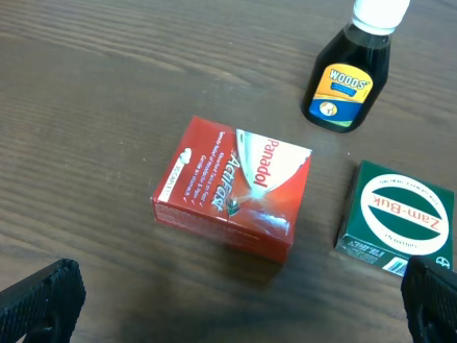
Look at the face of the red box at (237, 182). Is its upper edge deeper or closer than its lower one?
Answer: Deeper
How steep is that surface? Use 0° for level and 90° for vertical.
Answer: 2 deg
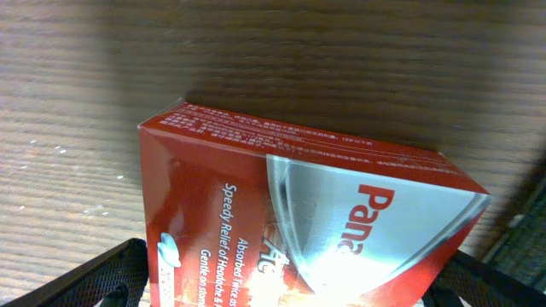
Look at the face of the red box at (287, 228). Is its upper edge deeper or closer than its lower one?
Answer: Closer
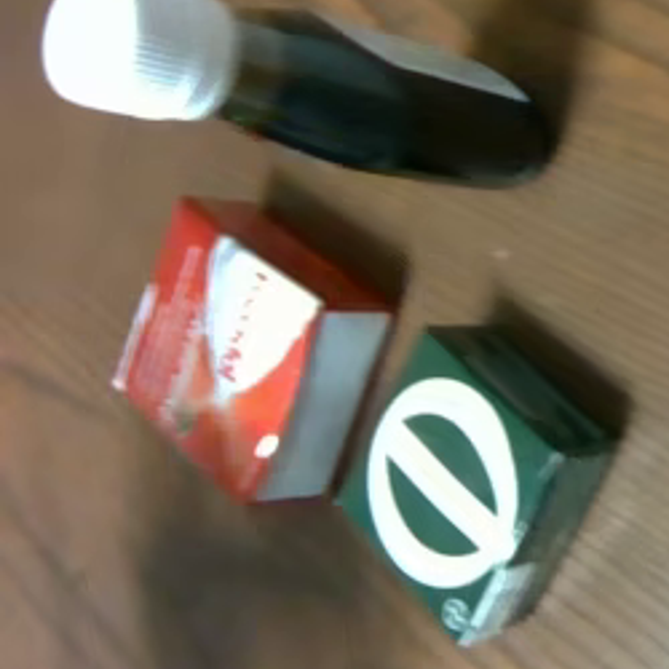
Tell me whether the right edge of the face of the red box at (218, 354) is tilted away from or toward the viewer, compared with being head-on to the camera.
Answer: Toward
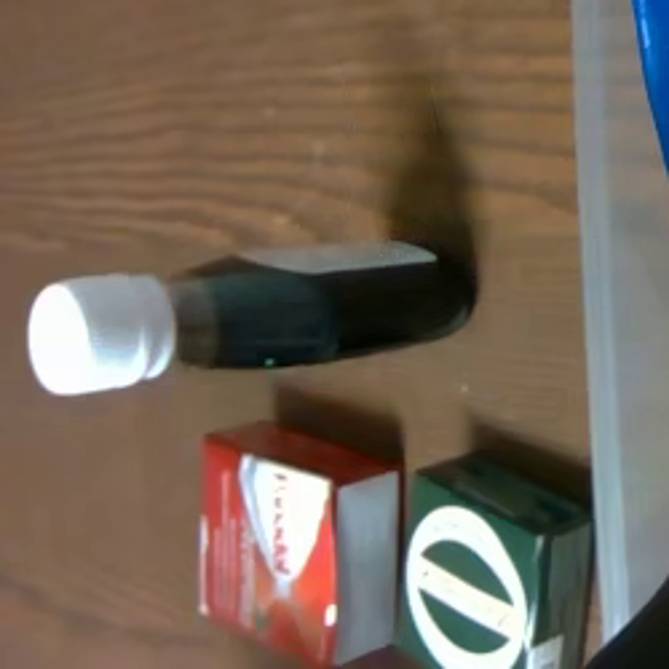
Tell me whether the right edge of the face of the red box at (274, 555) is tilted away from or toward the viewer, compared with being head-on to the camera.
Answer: Toward
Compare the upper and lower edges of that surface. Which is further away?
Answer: Lower
